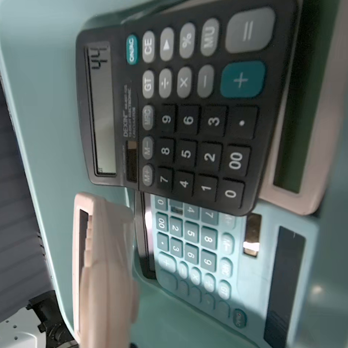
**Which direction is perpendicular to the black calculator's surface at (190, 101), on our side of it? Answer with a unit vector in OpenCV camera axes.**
[-0.44, 0.25, -0.86]

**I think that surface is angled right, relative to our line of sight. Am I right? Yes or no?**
No

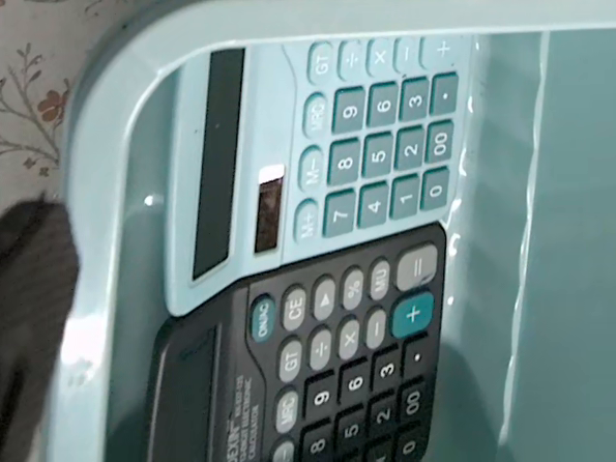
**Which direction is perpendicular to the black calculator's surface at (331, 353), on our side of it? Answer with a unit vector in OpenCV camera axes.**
[0.45, 0.50, -0.74]

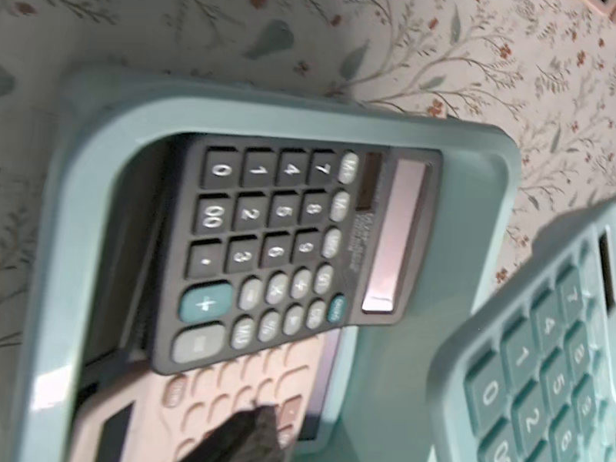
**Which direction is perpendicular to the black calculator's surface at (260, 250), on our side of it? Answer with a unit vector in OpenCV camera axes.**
[0.49, 0.43, -0.76]

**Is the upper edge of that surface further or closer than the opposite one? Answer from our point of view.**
Closer

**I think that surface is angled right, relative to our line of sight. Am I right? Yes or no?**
Yes

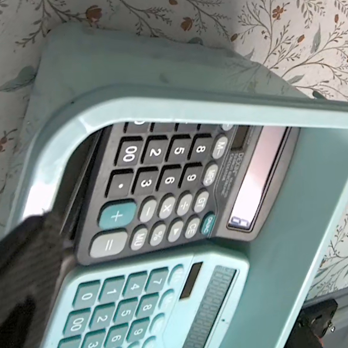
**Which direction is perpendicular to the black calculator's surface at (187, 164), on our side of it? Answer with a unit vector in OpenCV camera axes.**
[0.41, 0.62, -0.67]

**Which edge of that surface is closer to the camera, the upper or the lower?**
Upper

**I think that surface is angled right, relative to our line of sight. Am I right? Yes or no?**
Yes

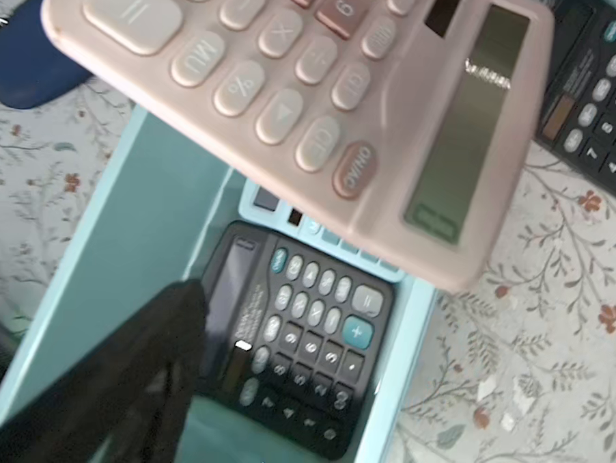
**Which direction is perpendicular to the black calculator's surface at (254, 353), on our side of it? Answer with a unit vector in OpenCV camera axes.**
[-0.31, 0.07, -0.95]

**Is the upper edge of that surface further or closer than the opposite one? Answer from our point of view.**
Closer

